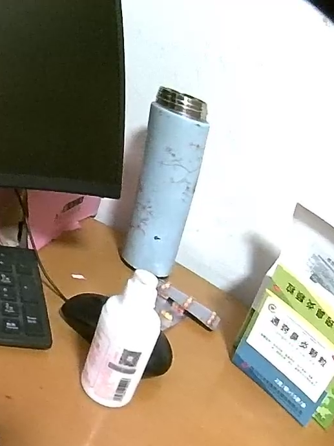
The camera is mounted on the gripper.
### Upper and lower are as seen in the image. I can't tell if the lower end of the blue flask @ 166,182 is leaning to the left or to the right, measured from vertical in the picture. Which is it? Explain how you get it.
Ends: lower 144,272; upper 180,92
Result: left

